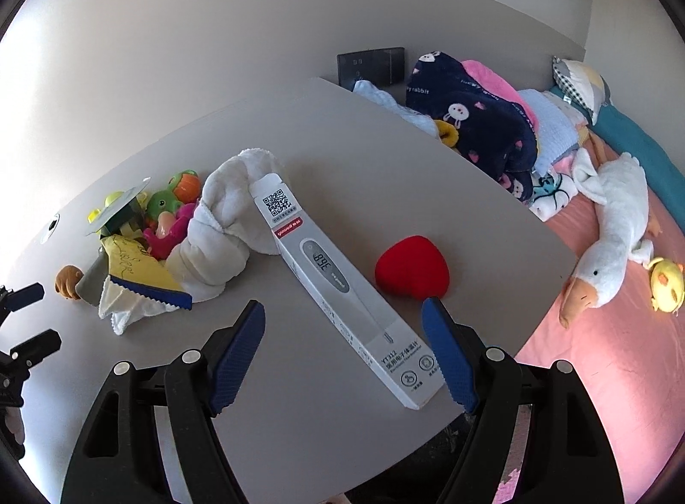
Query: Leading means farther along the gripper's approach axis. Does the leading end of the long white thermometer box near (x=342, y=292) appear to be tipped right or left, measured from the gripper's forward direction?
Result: left
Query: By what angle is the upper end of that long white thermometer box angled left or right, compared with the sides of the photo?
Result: 39 degrees left
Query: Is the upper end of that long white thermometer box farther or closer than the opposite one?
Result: farther
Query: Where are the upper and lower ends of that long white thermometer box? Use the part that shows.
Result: (x=256, y=180) and (x=432, y=398)
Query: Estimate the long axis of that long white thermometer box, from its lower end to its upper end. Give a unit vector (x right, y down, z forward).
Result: [-0.59, -0.69, 0.42]
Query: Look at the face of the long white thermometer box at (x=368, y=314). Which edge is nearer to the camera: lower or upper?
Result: the lower edge
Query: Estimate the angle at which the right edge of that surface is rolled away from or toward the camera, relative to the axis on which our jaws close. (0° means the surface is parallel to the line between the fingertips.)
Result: 4 degrees toward the camera
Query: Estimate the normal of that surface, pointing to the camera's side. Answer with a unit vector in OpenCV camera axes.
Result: [-0.06, -0.51, -0.86]
